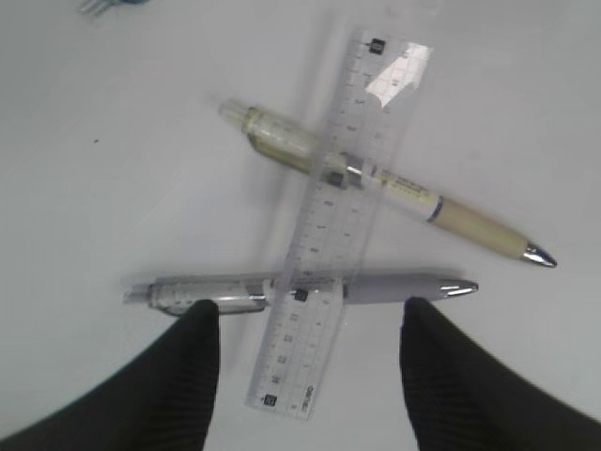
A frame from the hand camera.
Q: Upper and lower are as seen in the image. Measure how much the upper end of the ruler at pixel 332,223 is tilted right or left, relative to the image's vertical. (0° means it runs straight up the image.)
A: Right by 18 deg
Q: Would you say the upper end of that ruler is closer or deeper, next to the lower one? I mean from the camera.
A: Closer
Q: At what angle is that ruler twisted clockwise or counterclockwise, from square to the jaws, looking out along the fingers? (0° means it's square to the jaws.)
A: Clockwise by 17 deg
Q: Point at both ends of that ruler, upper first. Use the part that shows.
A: 393,35 and 270,413
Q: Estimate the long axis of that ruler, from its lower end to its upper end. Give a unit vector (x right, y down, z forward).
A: [0.29, -0.93, -0.24]
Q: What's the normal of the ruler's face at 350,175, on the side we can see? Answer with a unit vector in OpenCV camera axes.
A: [-0.08, 0.23, -0.97]
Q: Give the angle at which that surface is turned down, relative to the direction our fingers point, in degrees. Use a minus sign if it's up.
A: -10
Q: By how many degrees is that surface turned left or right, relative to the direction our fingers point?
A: Left by 4 deg
